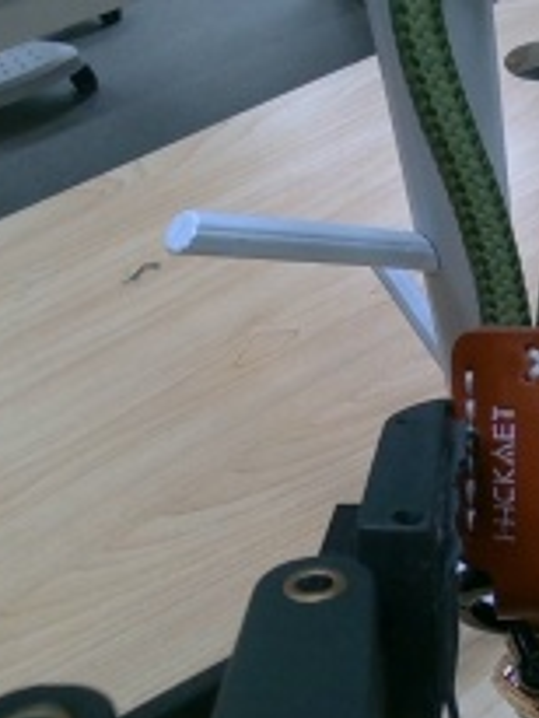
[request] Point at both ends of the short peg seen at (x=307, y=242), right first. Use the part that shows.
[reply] (x=440, y=252) and (x=166, y=232)
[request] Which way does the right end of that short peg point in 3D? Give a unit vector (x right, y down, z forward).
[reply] (0.83, -0.06, 0.55)
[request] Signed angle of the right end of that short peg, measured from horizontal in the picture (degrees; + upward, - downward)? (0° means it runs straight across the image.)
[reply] -4
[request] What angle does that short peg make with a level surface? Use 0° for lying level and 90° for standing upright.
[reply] 34 deg
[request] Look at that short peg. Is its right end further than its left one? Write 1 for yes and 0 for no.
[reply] 1
